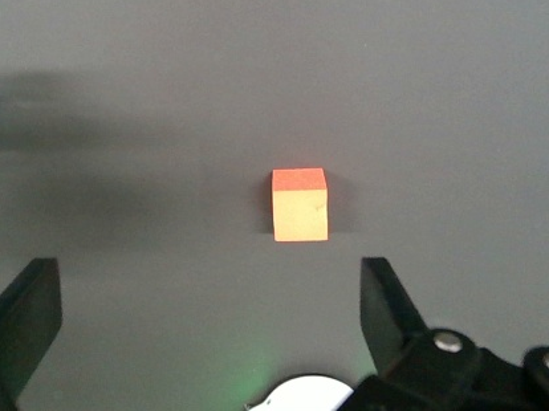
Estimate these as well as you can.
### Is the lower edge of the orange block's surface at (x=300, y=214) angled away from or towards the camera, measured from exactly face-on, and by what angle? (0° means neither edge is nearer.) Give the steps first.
Normal (right, down, forward): (0.02, 0.40, -0.92)
Result: away by 25°

